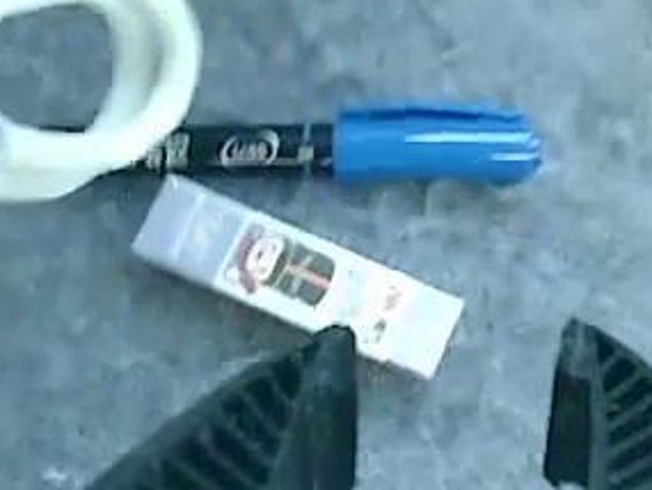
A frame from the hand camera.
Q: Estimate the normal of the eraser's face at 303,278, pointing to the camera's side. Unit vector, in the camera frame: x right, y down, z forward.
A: [-0.07, -0.16, -0.98]
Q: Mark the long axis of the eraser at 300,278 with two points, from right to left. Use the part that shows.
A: 450,340 and 146,215
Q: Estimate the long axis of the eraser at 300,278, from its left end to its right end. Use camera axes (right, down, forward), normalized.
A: [0.92, 0.38, -0.13]
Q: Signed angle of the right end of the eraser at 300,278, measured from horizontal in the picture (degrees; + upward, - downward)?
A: -22
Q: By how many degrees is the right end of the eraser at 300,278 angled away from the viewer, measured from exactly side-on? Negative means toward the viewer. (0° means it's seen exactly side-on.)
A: -8
